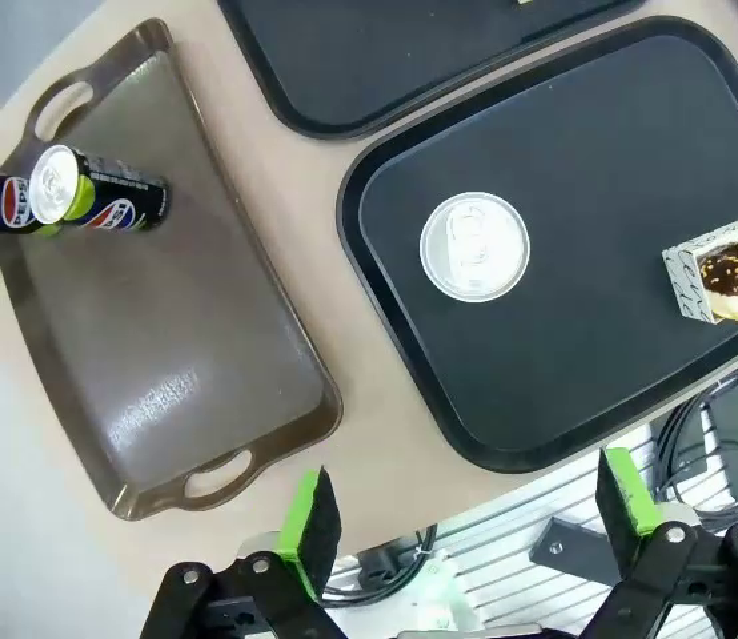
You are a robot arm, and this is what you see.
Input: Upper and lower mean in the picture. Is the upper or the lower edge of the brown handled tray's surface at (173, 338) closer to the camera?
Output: upper
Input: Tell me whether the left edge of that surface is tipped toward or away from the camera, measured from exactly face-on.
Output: away
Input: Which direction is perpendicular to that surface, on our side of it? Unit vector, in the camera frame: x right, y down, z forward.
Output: x=-0.21, y=0.13, z=-0.97
